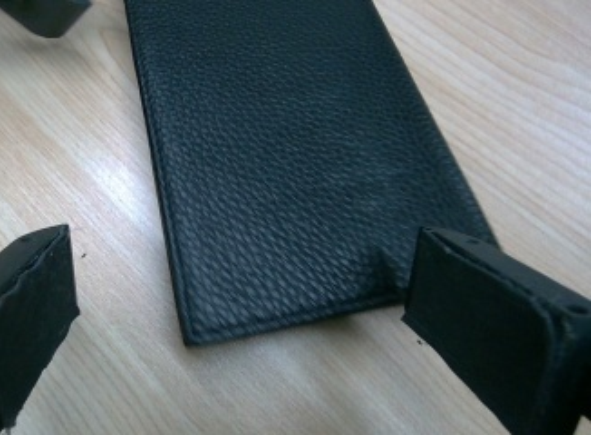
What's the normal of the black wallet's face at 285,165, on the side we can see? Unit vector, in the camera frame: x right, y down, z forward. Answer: (0.26, -0.38, -0.89)
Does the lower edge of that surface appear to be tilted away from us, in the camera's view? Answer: nope
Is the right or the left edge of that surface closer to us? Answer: left
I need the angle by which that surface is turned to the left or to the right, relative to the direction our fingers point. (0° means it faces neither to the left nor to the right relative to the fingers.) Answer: right by 3 degrees
